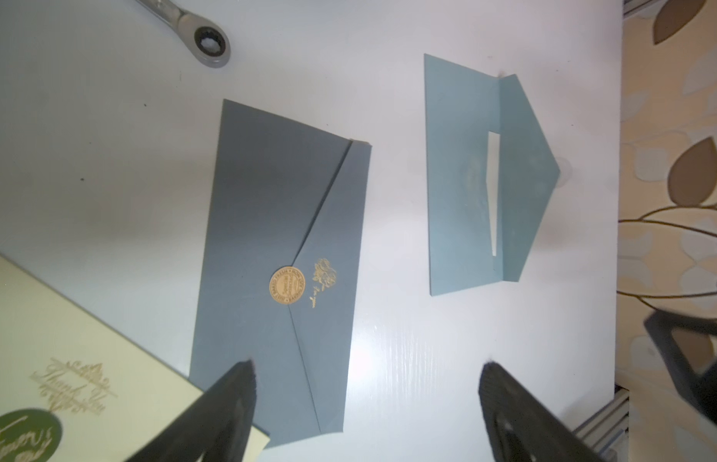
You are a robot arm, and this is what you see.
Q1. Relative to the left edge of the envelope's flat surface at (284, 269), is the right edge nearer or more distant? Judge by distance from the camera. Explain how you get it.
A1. Normal (right, down, forward): (0.44, 0.03, -0.90)
Result: More distant.

